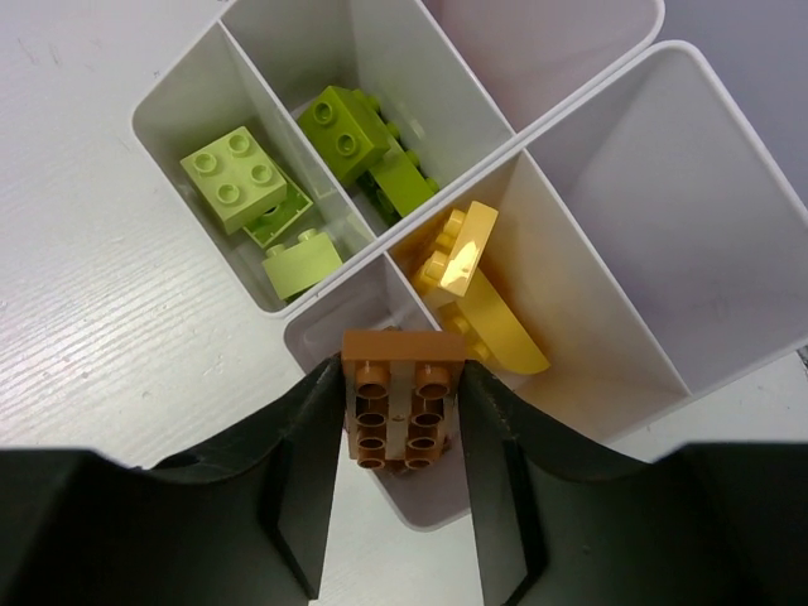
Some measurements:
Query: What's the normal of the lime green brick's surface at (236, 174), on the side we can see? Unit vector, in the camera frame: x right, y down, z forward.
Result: [0.26, -0.14, -0.95]
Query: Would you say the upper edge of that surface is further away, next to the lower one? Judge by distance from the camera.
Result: Yep.
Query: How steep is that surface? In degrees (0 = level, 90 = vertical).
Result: 9°.
